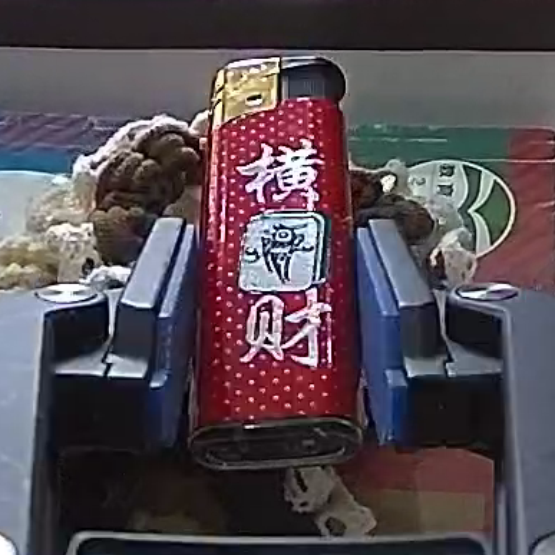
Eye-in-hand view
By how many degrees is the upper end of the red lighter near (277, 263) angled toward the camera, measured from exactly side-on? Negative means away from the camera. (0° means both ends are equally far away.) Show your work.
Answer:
Ends: upper (271, 56); lower (283, 468)
Axis, lower to upper (right, down, forward): x=-0.02, y=-0.78, z=0.63
Result: -42
